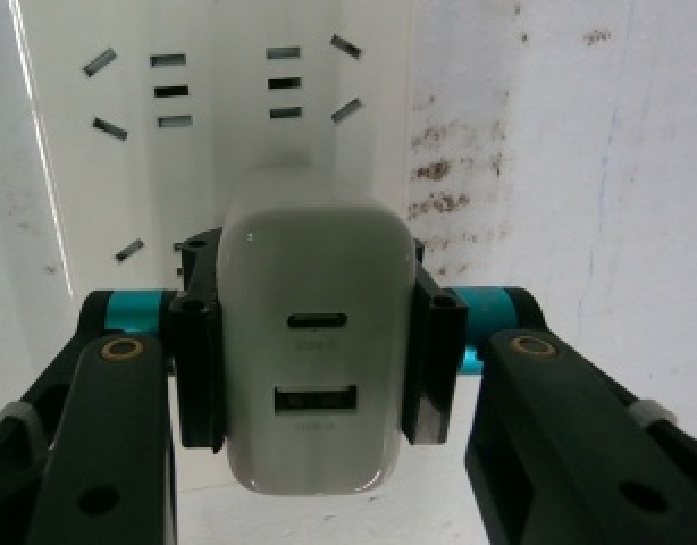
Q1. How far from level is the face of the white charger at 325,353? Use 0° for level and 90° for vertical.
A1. 7°

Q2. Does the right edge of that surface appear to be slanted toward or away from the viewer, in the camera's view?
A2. Away

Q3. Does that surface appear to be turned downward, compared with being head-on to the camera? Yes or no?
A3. Yes

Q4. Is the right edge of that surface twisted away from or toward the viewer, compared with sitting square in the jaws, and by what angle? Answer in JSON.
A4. {"direction": "away", "degrees": 2}

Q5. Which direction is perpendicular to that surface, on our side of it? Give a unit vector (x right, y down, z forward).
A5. [0.22, 0.28, -0.93]

